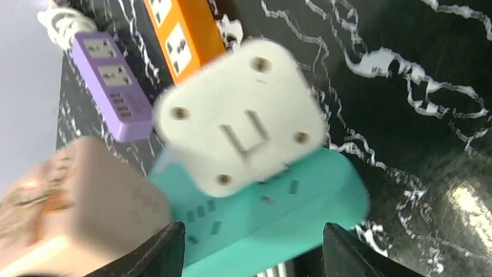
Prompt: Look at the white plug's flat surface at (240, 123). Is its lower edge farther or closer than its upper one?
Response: farther

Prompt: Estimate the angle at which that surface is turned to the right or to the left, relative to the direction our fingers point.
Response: left by 2°

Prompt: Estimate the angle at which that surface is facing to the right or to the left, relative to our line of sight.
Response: left by 5°

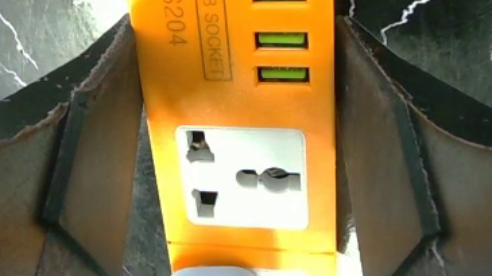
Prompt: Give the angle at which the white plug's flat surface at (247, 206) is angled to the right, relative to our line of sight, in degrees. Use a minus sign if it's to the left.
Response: -11

